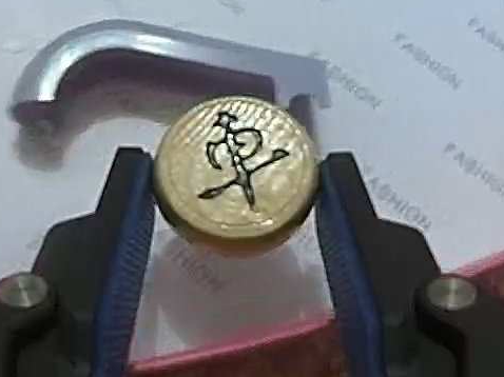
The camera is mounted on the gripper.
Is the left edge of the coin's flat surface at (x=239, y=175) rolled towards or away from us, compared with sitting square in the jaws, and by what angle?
away by 1°
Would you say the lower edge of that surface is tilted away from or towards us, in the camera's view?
towards
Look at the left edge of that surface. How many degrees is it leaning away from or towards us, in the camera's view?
0°
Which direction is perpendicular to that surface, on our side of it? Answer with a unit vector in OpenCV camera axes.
[0.02, -0.28, -0.96]
